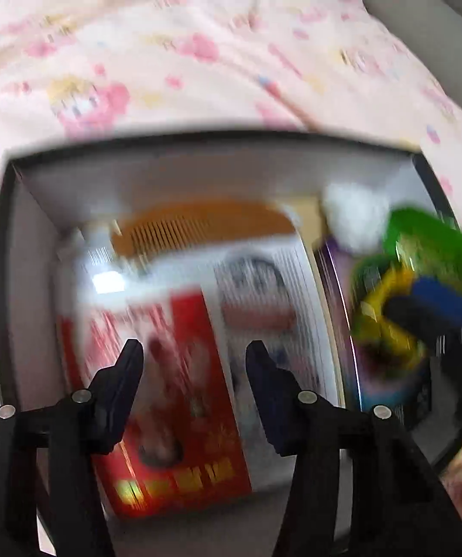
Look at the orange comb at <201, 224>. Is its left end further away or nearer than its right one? nearer
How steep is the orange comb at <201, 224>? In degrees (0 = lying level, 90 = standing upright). 0°
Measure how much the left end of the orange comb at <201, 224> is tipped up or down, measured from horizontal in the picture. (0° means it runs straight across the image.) 9° down
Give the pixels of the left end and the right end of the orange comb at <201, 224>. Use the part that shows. <110, 241> and <293, 213>
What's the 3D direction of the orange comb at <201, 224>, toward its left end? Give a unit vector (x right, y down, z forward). (-0.94, 0.19, -0.29)
